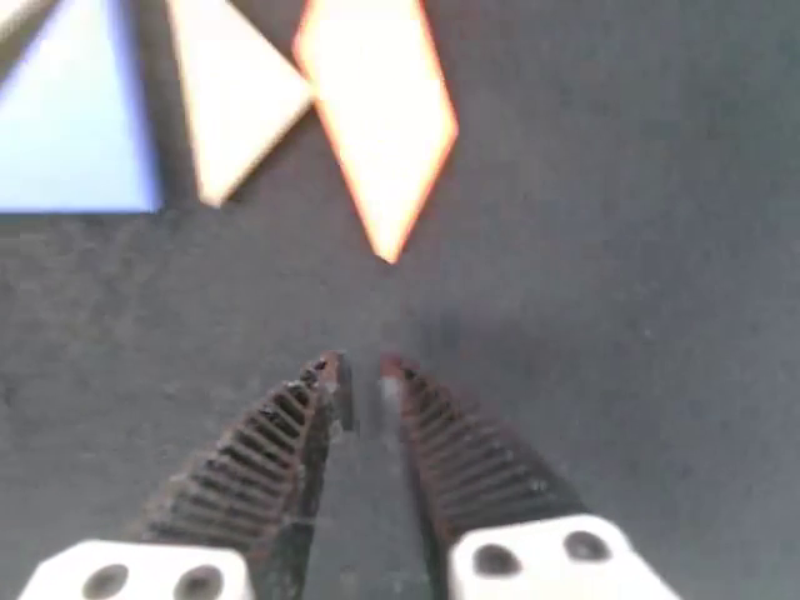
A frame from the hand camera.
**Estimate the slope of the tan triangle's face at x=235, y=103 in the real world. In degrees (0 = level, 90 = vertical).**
5°

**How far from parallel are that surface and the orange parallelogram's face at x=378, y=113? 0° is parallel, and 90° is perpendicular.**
2°

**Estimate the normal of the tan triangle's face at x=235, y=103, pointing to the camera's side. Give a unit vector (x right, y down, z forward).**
(0.09, 0.33, -0.94)

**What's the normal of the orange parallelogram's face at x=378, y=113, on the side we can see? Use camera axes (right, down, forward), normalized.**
(0.12, 0.34, -0.93)

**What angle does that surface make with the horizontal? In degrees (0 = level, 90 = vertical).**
3°

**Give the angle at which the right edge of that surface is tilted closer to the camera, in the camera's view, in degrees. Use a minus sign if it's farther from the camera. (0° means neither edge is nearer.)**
-5

